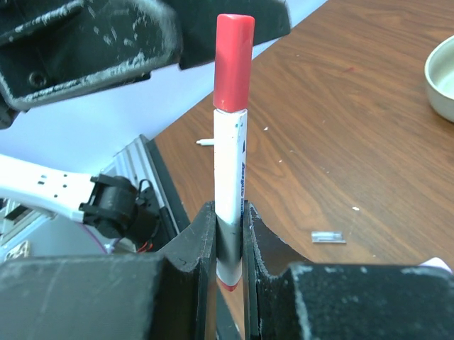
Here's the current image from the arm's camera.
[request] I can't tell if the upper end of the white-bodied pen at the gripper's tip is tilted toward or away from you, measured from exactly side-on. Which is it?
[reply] toward me
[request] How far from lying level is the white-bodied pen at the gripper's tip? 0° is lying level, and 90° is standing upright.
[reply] 51°
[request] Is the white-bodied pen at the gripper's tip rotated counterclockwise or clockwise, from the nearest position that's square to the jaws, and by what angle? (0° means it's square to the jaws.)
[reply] clockwise by 1°
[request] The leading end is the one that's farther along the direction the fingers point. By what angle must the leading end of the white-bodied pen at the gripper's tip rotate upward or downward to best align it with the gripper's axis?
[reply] turn it downward by 67°
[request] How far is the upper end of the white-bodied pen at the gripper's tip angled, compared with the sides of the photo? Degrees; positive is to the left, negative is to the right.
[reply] -1
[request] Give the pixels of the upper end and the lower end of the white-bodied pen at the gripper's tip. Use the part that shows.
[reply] (231, 14) and (229, 290)
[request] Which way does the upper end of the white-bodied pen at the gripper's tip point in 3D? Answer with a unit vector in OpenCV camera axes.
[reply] (0.00, -0.90, -0.44)
